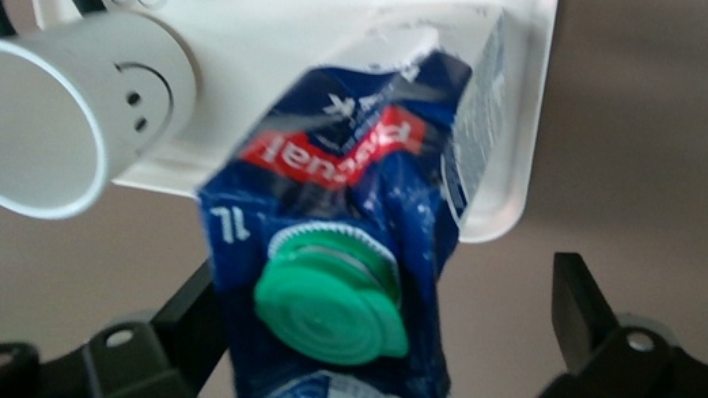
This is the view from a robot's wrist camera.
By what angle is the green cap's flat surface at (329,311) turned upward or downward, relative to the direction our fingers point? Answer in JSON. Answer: {"direction": "down", "degrees": 16}
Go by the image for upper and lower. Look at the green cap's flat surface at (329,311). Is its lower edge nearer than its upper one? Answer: No
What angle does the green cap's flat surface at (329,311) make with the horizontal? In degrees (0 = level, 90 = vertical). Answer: 4°
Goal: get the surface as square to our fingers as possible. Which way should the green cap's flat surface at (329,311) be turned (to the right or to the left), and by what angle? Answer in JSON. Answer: {"turn": "right", "degrees": 12}
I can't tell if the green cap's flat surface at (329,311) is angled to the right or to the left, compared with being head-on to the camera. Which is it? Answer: Left
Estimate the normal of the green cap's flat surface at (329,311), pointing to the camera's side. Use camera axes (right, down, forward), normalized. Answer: x=-0.32, y=0.57, z=-0.76
